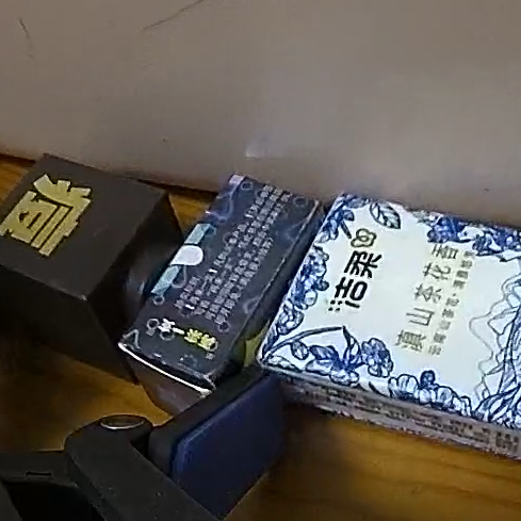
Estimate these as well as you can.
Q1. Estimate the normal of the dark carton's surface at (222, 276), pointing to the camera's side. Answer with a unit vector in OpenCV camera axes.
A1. (-0.15, -0.61, -0.78)

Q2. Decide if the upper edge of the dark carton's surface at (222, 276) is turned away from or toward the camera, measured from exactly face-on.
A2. Away from the camera.

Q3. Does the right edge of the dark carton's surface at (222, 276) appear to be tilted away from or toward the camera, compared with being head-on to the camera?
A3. Toward the camera.

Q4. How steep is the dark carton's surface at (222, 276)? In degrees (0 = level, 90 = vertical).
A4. 3°.

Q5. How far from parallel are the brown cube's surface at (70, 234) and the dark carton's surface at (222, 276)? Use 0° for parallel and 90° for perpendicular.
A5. 2°.

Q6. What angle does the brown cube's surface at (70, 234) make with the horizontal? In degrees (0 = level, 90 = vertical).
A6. 2°.

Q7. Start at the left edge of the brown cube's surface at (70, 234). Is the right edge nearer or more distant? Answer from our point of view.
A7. Nearer.

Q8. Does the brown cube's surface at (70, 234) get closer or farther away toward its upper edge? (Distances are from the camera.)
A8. Farther away.

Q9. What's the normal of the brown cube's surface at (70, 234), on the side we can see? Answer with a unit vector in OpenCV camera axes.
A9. (-0.15, -0.64, -0.75)

